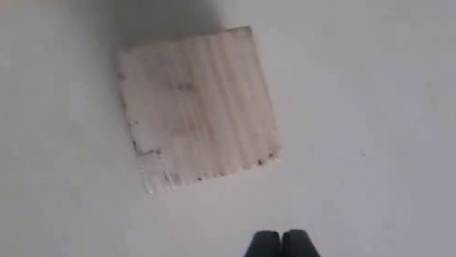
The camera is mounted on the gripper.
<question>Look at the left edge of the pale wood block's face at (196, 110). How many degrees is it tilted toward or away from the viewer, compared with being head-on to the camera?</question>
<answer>0 degrees</answer>
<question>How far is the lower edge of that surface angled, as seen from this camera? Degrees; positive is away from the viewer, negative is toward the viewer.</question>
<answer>-8</answer>
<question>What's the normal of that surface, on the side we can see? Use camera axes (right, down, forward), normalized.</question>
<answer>(0.07, -0.10, -0.99)</answer>
